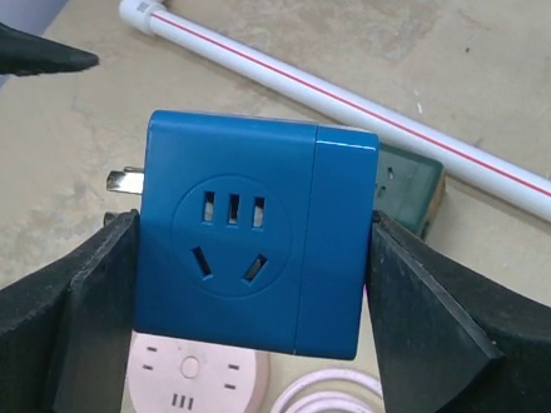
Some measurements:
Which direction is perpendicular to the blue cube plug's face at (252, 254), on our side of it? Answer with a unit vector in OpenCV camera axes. [-0.06, 0.14, -0.99]
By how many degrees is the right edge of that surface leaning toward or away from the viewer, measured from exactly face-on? Toward by 6°
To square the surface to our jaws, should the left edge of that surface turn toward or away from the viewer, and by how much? Turn it toward the viewer by 5°
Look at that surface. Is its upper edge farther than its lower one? No
